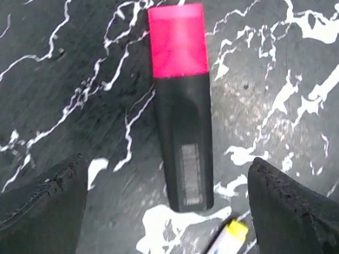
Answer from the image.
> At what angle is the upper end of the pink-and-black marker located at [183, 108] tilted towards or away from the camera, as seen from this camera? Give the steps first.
Ends: upper [176, 5]; lower [190, 211]
Axis, lower to upper (right, down, forward): x=-0.07, y=-0.96, z=-0.28
Result: 15 degrees towards
